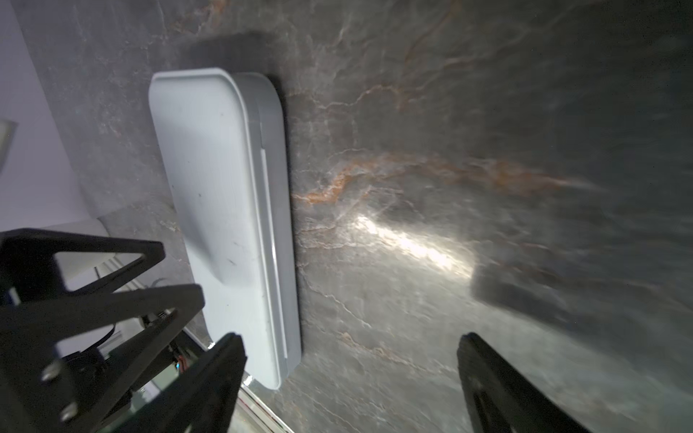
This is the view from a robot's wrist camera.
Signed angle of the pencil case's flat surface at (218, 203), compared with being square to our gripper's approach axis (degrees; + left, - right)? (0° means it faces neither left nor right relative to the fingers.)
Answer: 30
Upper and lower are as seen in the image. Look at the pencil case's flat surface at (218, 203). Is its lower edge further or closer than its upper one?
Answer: Further
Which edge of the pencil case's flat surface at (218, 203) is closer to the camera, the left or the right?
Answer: Right
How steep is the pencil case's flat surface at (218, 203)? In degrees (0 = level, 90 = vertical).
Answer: 0 degrees
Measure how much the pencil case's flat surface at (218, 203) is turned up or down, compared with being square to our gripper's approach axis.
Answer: 5 degrees up
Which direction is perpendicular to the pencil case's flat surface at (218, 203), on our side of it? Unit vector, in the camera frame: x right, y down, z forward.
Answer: [-0.50, 0.34, -0.80]
